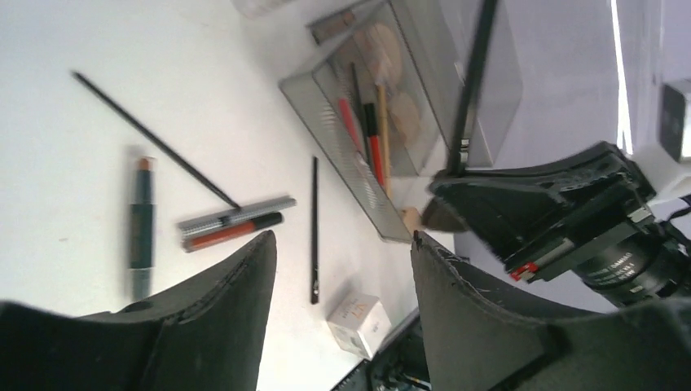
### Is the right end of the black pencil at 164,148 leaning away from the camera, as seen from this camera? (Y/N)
Y

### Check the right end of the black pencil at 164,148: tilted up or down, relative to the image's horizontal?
down

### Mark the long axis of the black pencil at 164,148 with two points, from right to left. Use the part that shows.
238,209 and 72,71

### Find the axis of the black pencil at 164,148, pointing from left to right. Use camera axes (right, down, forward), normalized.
(0.52, 0.61, 0.60)

